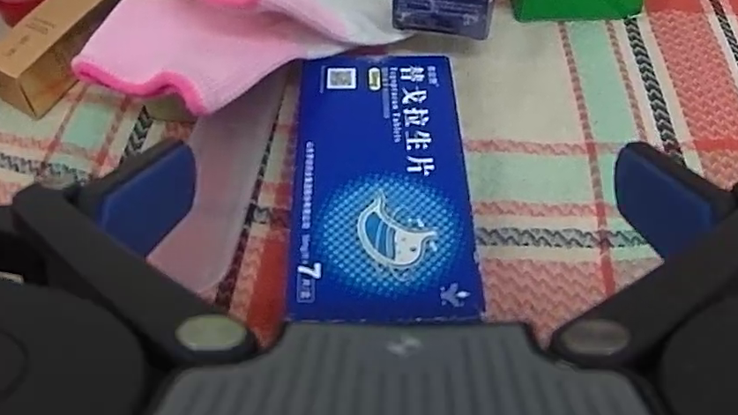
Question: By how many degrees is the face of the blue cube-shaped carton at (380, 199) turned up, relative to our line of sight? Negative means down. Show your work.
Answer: Normal (right, down, forward): x=-0.02, y=-0.57, z=-0.82
Result: 35

